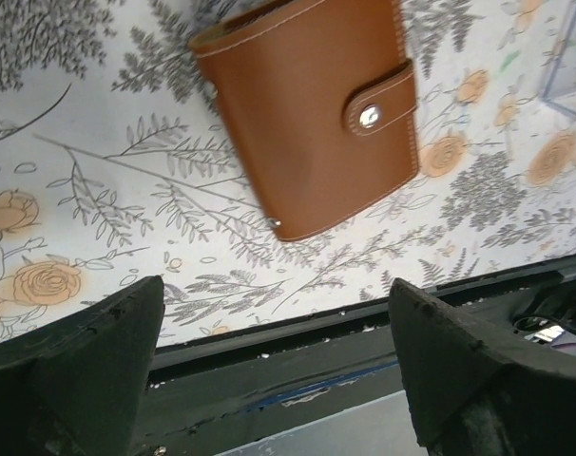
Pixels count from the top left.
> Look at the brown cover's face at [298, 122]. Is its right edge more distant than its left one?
yes
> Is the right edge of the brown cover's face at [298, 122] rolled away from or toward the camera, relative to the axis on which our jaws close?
away from the camera
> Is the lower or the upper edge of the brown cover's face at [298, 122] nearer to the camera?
the upper edge
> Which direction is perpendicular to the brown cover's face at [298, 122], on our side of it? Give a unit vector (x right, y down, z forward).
[0.34, 0.62, -0.71]
